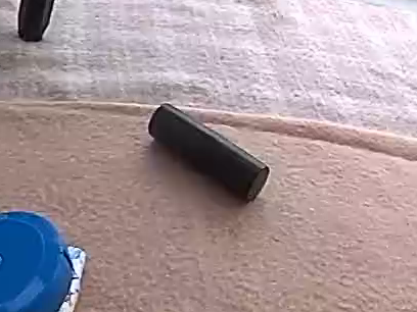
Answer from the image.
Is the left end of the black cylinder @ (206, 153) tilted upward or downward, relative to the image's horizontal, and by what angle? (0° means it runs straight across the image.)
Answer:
33° up
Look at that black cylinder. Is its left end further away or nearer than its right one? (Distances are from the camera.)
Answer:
Further away
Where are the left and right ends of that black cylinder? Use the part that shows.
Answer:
(149, 117) and (262, 190)
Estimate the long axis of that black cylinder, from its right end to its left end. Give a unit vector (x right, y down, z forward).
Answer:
[-0.80, -0.50, 0.33]
